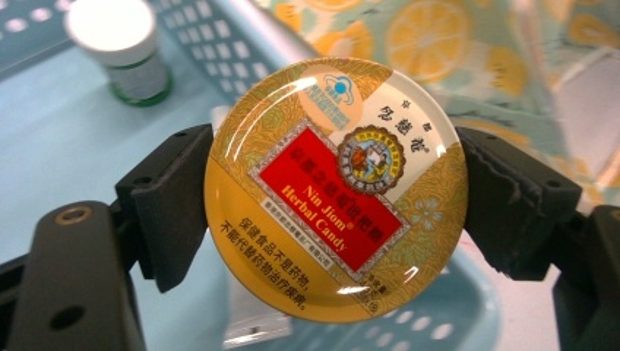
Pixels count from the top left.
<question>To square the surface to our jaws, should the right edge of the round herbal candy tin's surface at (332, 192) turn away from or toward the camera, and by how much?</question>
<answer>turn it 2 degrees toward the camera</answer>
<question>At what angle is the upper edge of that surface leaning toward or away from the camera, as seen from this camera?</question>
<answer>5 degrees toward</answer>
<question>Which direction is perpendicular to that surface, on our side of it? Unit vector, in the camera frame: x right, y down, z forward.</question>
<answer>(0.04, 0.04, -1.00)</answer>
